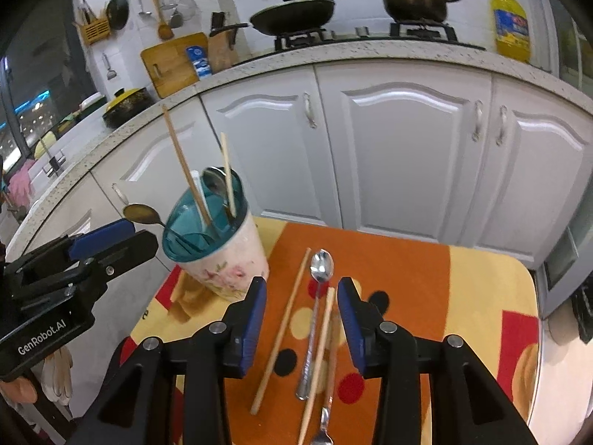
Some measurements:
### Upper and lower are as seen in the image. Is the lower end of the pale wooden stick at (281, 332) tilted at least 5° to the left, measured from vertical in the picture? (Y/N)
Y

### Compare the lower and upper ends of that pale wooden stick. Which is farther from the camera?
the upper end

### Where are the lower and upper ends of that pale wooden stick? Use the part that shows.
(253, 414) and (308, 247)

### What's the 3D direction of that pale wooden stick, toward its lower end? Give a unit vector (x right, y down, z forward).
x=-0.27, y=0.71, z=-0.65

